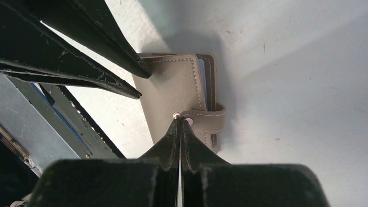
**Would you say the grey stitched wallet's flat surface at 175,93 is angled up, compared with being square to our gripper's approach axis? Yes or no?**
Yes.

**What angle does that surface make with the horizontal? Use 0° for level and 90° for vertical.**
2°.

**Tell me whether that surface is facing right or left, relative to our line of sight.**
Left.

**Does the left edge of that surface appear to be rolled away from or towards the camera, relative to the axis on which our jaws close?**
Away from the camera.

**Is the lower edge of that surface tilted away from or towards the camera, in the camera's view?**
Away from the camera.

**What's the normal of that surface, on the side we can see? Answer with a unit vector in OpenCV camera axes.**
[-0.45, 0.52, -0.72]

